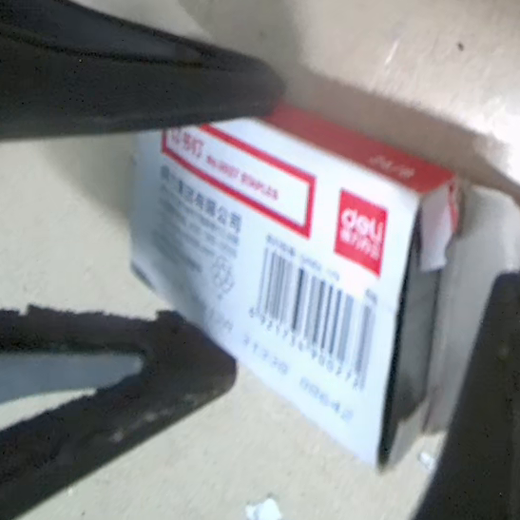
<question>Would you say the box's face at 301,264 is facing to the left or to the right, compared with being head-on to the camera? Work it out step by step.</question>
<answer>Normal (right, down, forward): (-0.76, 0.28, -0.59)
Result: To the left.</answer>
